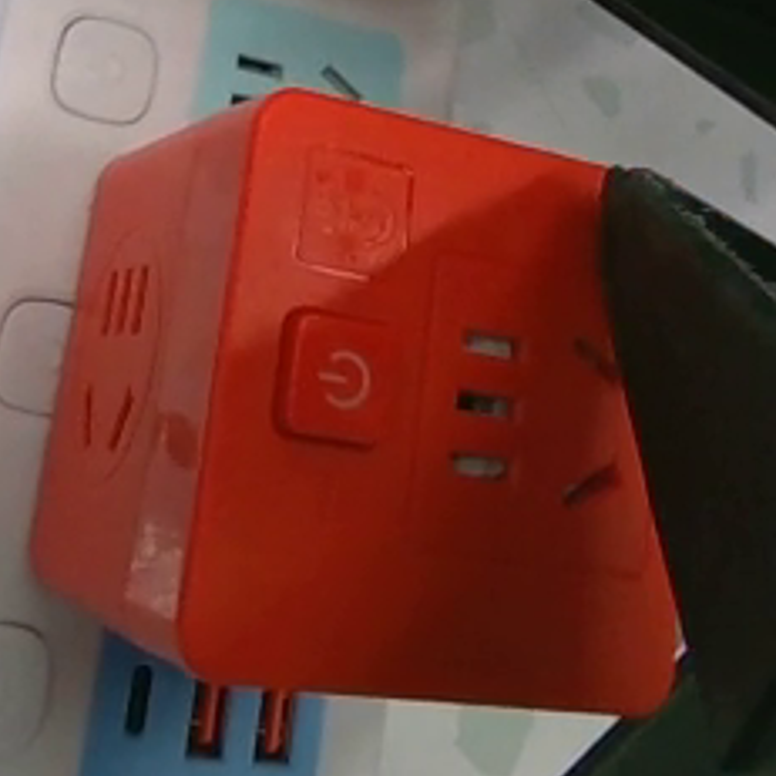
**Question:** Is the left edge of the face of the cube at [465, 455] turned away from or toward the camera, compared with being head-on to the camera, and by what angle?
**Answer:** 29° toward

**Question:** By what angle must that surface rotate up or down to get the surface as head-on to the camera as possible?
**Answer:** turn it 4° up

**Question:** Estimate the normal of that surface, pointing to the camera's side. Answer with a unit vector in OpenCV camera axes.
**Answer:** (0.43, 0.03, -0.90)

